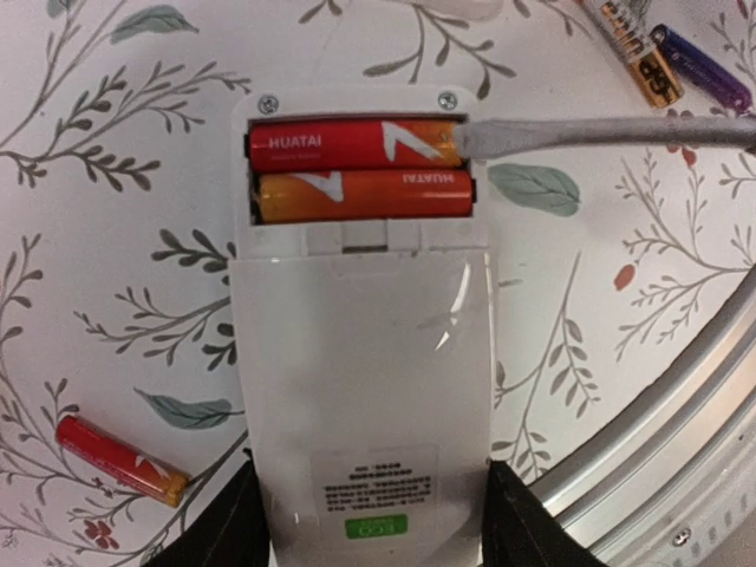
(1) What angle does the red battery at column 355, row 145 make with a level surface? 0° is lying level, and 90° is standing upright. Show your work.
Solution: Ends: right column 461, row 147; left column 249, row 150
Axis, left to right (right, down, forward): (0.99, -0.04, 0.09)
Up: (0.06, 0.16, -0.98)
Result: 2°
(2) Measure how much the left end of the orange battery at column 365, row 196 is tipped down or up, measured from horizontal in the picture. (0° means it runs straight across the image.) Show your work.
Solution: Ends: left column 257, row 202; right column 473, row 194
Result: down by 2°
